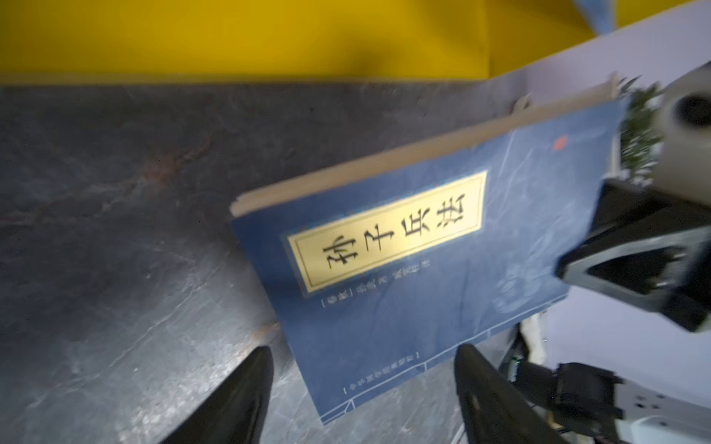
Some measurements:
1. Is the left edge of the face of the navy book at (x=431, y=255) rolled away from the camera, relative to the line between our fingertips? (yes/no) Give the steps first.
Normal (right, down, forward): (0.30, 0.39, -0.87)
Line between the fingertips: (1.00, 0.00, -0.01)
Result: no
